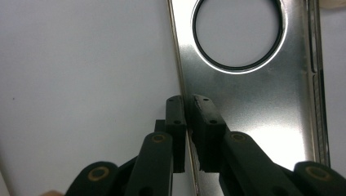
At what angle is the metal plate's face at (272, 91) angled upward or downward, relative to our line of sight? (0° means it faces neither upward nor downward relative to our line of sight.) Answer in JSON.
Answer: {"direction": "down", "degrees": 2}
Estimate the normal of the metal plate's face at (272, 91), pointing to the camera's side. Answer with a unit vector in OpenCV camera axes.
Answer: x=-0.04, y=0.07, z=-1.00
